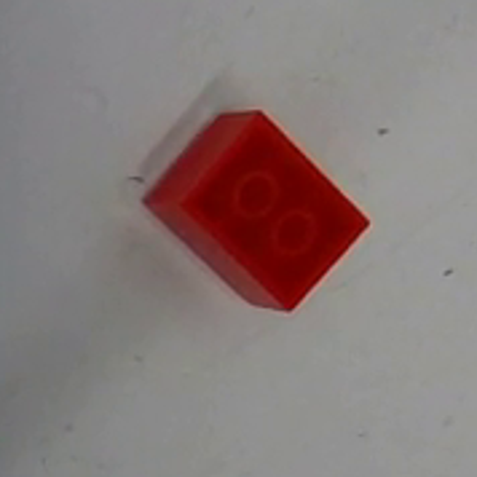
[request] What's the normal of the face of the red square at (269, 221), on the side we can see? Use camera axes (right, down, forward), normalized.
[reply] (0.51, 0.10, -0.85)
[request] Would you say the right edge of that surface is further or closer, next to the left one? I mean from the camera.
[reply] further
